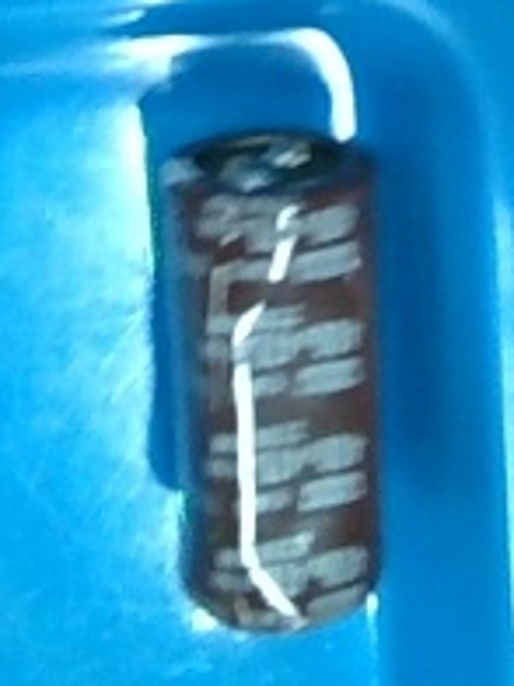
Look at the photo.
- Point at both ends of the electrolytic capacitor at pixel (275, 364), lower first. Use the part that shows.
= (277, 632) and (275, 125)
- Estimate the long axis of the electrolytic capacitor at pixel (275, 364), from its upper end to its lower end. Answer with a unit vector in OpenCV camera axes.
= [0.02, 0.87, 0.49]
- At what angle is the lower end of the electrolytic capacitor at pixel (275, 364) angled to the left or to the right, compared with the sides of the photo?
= 0 degrees
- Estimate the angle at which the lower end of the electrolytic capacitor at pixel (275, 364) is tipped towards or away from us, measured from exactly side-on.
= away from us by 31 degrees
